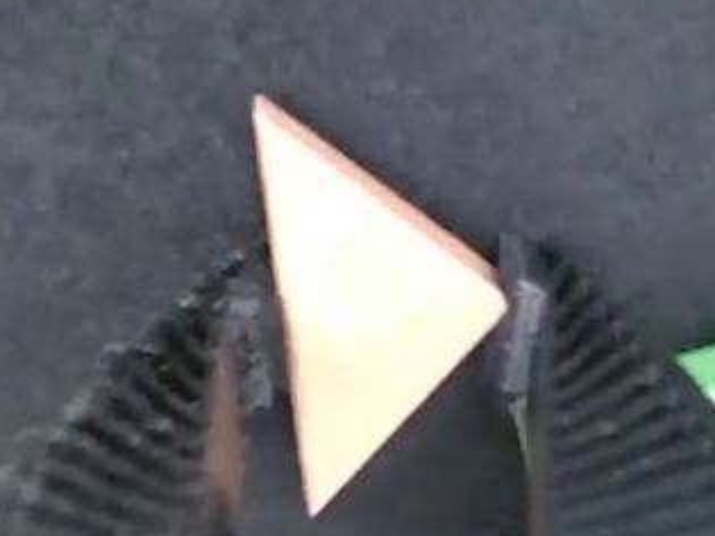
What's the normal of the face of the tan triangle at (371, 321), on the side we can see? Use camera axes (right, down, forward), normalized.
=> [-0.07, 0.43, -0.90]
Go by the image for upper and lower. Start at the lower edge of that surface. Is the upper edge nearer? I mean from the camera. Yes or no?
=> Yes.
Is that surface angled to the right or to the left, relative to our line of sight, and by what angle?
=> Left by 4 degrees.
